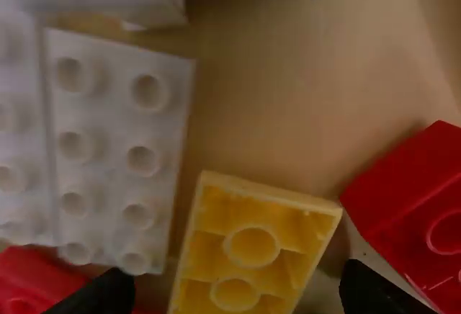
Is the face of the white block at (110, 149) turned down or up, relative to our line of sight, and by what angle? 21° down
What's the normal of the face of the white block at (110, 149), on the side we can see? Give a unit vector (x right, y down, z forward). x=-0.02, y=0.35, z=-0.94
